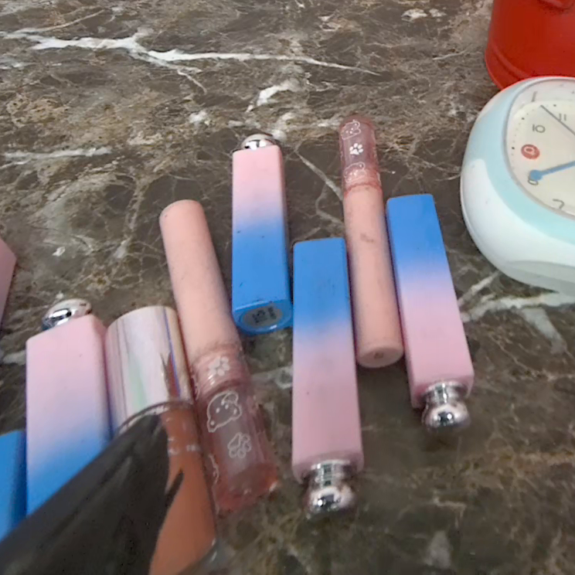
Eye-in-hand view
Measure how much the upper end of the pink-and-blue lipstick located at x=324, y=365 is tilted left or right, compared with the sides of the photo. 1 deg left
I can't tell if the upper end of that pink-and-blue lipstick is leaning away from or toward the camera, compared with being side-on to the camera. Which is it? Away from the camera
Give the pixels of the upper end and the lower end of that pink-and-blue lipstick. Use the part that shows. x=321, y=239 and x=327, y=515
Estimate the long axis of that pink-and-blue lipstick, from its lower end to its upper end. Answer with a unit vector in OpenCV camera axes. (-0.01, -0.88, 0.48)
